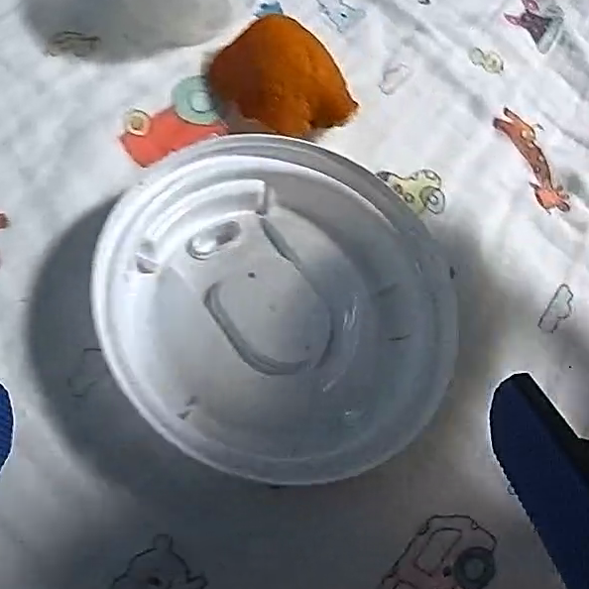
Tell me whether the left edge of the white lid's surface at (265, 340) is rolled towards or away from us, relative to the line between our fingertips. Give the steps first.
Normal (right, down, forward): x=0.28, y=-0.41, z=-0.87
Line between the fingertips: x=1.00, y=0.00, z=0.09
Result: towards us

